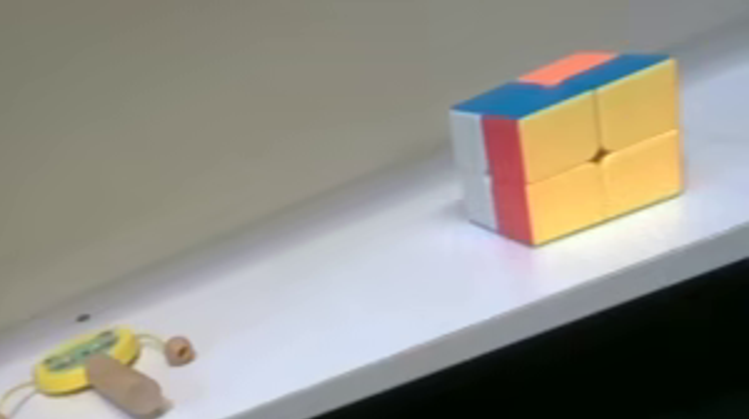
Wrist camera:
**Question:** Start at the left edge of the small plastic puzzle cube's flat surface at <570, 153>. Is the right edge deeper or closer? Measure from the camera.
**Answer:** Deeper.

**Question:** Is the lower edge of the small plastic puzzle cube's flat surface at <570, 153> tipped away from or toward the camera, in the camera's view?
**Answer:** Away from the camera.

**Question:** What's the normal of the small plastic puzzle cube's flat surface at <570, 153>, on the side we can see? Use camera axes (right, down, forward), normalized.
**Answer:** (0.29, 0.21, -0.93)

